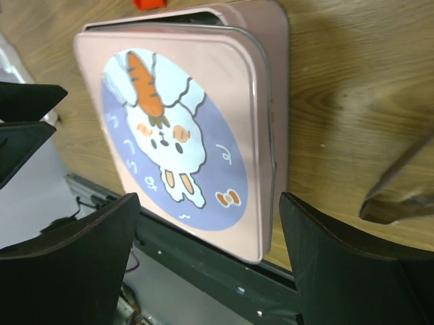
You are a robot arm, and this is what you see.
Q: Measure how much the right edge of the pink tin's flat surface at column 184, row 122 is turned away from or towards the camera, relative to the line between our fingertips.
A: towards by 38°
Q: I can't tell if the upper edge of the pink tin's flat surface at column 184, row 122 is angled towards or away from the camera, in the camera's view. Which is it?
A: towards
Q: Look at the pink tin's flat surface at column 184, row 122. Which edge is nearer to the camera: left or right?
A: right
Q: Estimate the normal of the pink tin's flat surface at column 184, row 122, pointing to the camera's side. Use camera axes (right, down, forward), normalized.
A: (-0.62, 0.50, -0.61)
